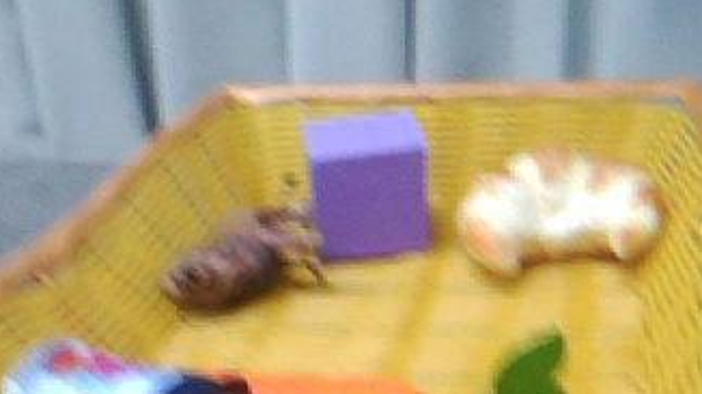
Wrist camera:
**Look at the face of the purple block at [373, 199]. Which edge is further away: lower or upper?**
lower

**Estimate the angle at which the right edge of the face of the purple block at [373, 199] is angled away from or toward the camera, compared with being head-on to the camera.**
away by 10 deg

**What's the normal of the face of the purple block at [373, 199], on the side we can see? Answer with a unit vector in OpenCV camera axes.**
(0.14, 0.37, -0.92)

